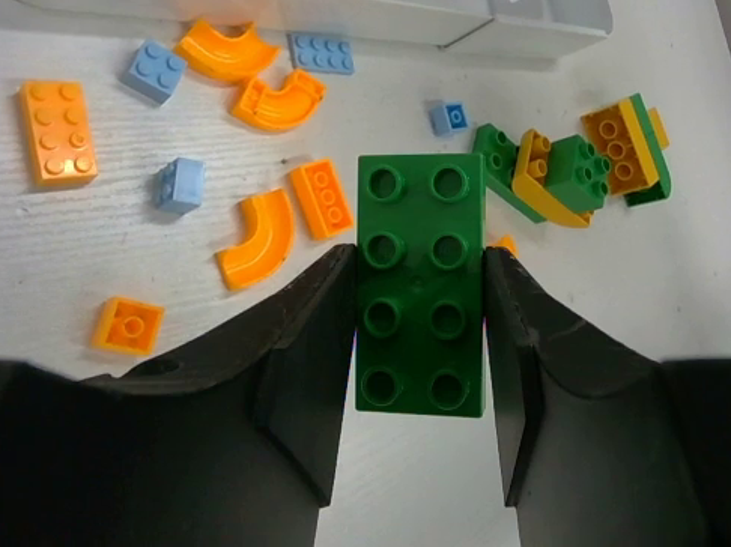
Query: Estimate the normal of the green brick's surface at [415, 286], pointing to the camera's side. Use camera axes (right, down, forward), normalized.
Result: (-0.23, 0.04, -0.97)
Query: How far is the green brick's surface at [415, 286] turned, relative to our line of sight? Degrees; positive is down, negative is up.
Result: 4
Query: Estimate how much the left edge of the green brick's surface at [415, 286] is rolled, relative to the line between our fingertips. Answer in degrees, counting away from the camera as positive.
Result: 5
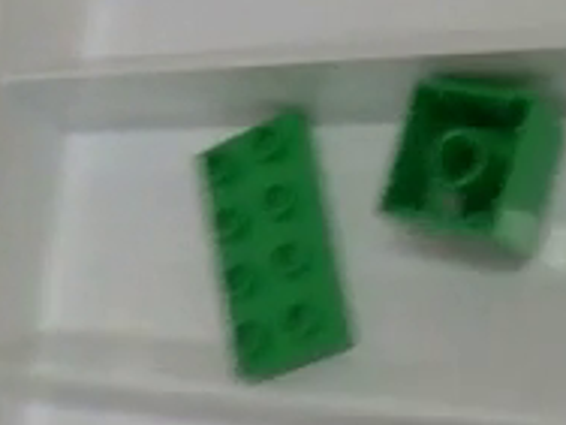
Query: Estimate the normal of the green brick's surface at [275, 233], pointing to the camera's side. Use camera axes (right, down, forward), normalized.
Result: (-0.53, -0.28, -0.80)
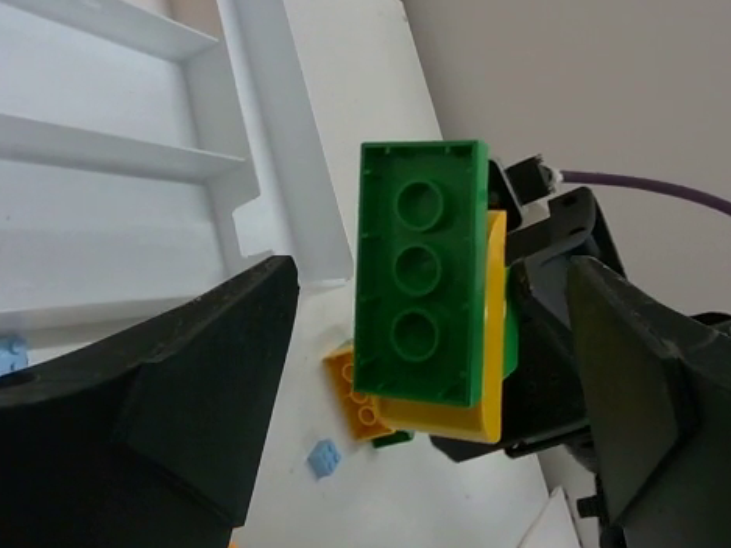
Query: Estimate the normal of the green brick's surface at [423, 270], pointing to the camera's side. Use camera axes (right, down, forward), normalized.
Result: (-0.44, 0.06, -0.90)
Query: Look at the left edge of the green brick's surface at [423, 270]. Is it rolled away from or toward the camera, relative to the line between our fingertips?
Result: away from the camera
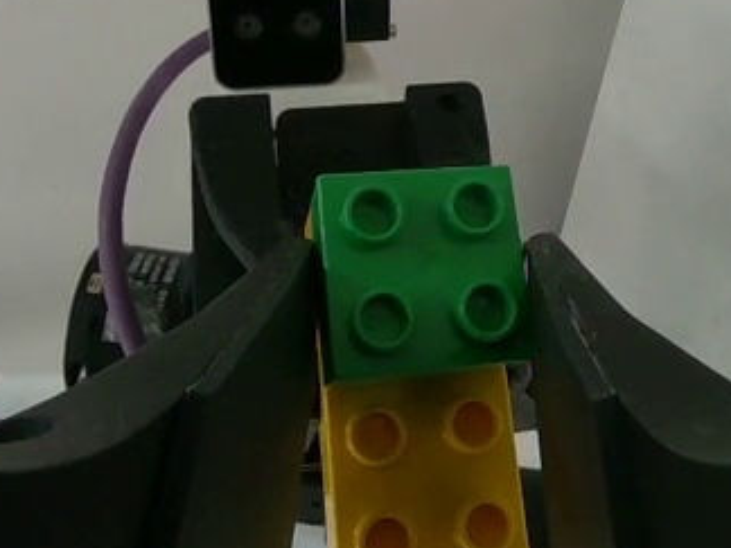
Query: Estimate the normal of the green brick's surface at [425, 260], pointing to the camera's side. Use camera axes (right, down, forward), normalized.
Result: (0.07, -0.20, -0.98)
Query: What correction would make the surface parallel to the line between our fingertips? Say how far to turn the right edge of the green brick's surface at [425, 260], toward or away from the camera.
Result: turn it toward the camera by 10°
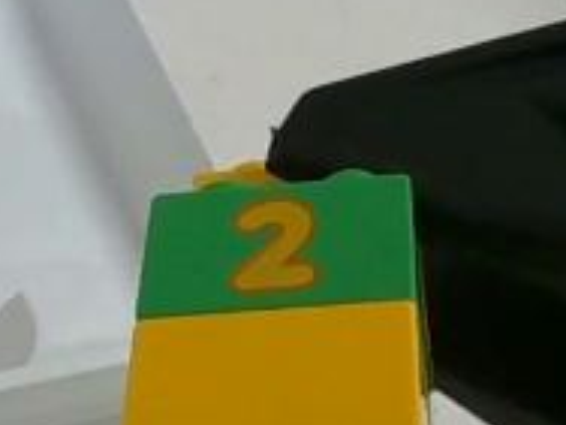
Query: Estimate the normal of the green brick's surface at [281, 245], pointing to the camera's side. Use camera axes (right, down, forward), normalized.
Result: (-0.17, -0.67, -0.72)
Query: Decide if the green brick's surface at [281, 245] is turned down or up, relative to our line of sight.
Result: up
